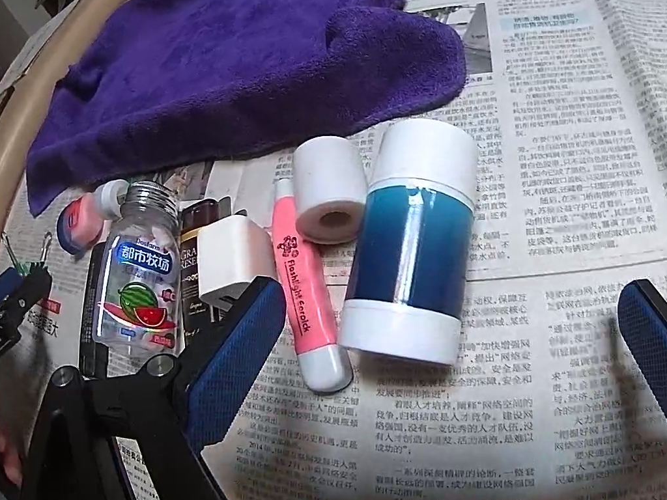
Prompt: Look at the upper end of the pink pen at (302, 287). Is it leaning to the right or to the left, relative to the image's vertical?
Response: To the left.

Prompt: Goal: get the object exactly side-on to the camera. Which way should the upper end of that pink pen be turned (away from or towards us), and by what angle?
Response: Turn it 26 deg towards us.

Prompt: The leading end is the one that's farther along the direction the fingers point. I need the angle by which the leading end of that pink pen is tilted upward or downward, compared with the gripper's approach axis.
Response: 39 deg upward.

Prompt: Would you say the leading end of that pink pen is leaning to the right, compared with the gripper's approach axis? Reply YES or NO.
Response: NO

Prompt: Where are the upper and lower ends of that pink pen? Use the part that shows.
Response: (277, 179) and (335, 391)

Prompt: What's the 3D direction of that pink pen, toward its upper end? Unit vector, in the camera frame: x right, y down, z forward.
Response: x=-0.26, y=-0.85, z=0.47

